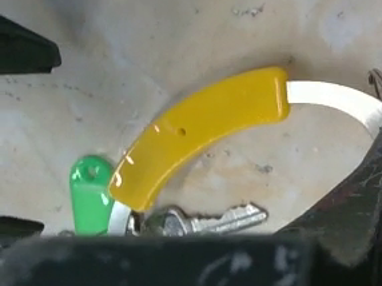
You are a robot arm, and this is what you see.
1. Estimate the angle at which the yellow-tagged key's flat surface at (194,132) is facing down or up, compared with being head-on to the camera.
Down by 15°
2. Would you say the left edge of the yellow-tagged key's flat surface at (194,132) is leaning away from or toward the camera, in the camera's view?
Away from the camera
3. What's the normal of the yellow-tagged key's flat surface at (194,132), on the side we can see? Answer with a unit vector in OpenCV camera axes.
x=-0.61, y=0.22, z=-0.76
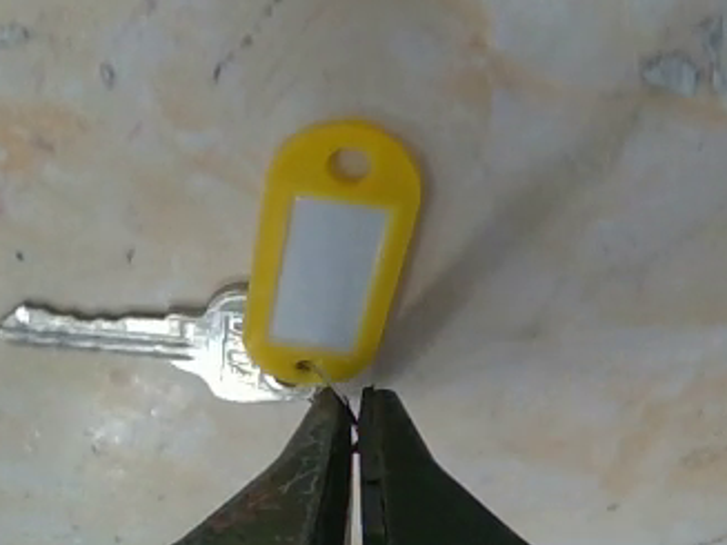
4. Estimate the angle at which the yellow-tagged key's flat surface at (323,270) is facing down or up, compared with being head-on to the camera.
Down by 38°
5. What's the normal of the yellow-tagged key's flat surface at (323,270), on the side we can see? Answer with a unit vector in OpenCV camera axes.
x=-0.01, y=0.62, z=-0.79
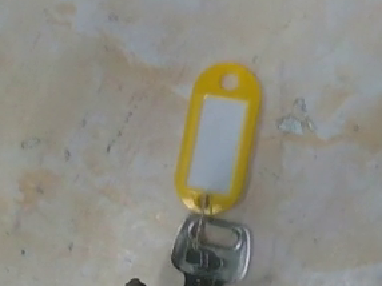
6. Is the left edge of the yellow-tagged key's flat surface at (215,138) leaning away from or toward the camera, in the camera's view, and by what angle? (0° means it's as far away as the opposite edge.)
Away from the camera by 3°
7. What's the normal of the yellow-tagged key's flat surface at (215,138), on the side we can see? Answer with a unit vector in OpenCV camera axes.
x=-0.09, y=-0.11, z=-0.99
